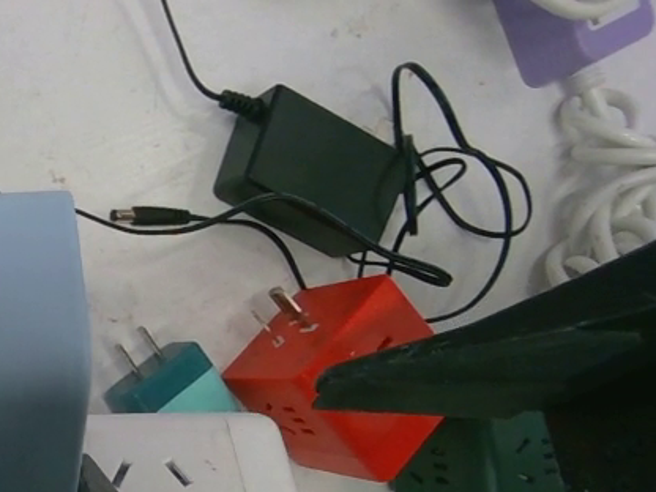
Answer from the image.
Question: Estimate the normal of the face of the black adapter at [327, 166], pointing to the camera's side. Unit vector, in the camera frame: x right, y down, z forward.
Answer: (0.61, -0.12, -0.79)

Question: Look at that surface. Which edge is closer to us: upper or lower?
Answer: lower

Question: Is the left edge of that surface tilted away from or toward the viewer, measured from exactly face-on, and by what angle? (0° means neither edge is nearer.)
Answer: 38 deg toward

